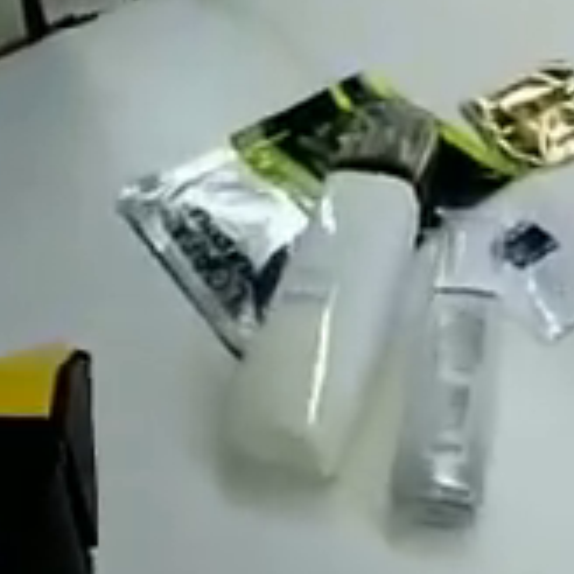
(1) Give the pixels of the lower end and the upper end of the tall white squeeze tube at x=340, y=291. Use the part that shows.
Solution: x=273, y=468 and x=406, y=112
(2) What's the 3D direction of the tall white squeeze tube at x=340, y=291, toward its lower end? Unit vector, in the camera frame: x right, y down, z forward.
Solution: (-0.34, 0.77, -0.54)
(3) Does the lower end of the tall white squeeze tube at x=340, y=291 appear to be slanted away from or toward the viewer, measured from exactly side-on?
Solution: toward
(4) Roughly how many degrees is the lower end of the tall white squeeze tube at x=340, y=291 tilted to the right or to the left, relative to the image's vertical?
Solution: left by 21 degrees
